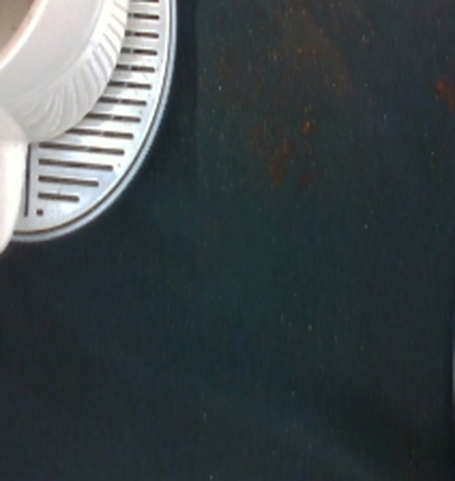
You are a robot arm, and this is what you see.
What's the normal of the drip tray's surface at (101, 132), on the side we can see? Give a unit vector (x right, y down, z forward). x=-0.01, y=0.03, z=-1.00
